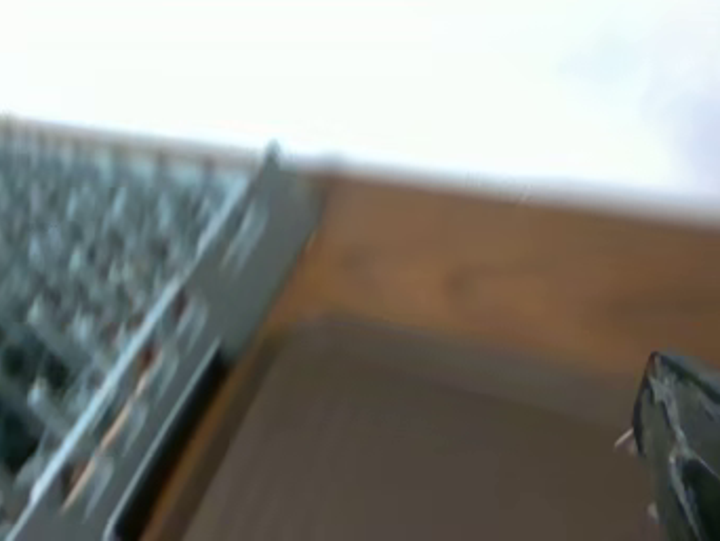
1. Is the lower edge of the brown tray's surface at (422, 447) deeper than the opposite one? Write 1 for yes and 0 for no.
0
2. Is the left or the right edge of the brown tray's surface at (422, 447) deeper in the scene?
the left edge
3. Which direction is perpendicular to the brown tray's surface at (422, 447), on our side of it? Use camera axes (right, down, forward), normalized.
[-0.23, -0.60, -0.77]
